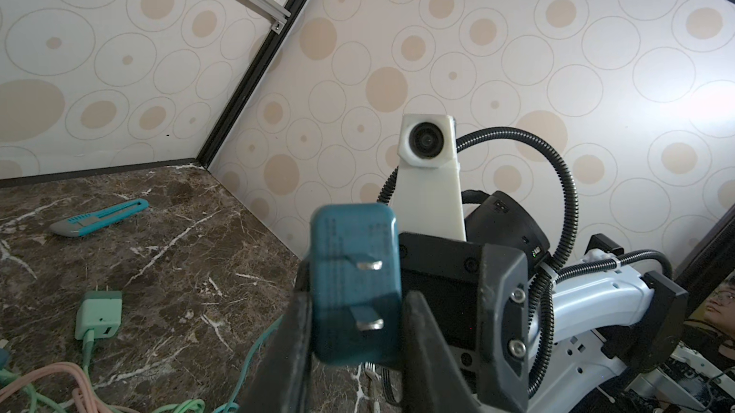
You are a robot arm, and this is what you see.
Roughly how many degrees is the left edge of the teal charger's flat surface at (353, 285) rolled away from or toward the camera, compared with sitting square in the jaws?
6° toward
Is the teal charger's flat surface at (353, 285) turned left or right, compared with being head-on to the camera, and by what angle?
7° right
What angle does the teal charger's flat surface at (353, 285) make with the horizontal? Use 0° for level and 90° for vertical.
62°
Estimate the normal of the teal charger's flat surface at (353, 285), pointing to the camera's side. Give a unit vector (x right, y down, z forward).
x=0.16, y=-0.11, z=-0.98
